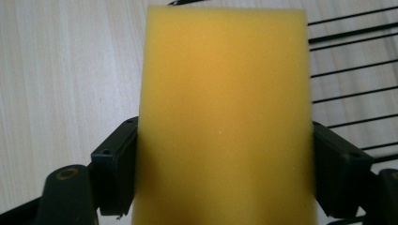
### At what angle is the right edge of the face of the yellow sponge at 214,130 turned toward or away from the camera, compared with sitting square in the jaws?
Away by 1°.

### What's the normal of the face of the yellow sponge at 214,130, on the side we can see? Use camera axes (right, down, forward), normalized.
[0.02, -0.03, -1.00]

